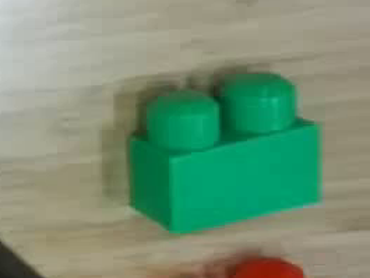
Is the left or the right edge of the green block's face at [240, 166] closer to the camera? the left edge
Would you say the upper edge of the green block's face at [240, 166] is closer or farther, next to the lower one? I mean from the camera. closer
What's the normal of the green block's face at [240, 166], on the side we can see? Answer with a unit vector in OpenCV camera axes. [0.57, 0.31, -0.76]
